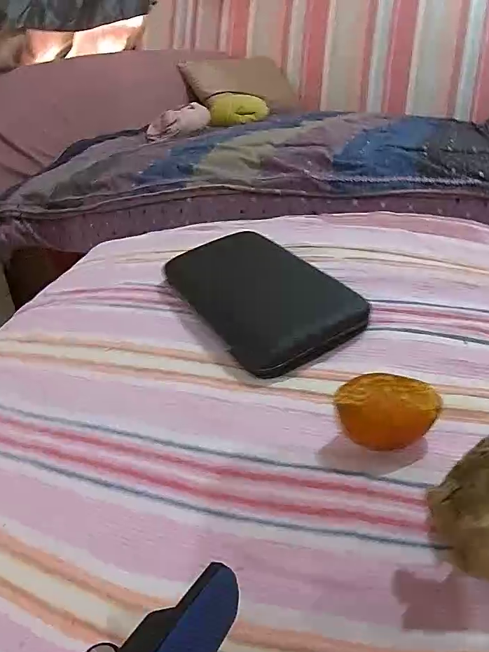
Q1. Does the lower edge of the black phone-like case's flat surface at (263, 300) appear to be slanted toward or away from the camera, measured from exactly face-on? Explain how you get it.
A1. Normal (right, down, forward): [-0.18, -0.78, -0.60]
Result: toward the camera

